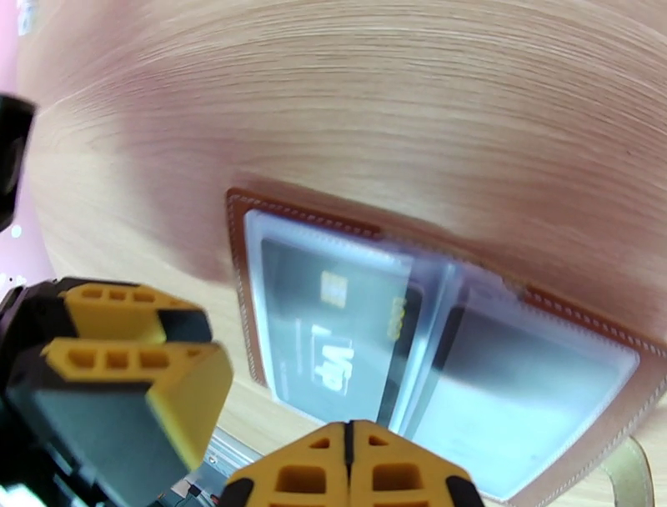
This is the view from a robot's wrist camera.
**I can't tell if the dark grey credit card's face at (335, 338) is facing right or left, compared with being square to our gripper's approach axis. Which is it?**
Left

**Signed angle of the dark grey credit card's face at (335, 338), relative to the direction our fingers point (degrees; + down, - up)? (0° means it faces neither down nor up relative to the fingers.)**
1

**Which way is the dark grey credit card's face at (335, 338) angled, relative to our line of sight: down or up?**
Down

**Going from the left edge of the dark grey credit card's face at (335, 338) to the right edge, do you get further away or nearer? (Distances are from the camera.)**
Nearer

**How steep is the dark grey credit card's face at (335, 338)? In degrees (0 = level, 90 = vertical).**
2°

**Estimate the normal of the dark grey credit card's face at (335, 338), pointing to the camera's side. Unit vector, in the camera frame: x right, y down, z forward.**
x=-0.49, y=0.40, z=-0.77

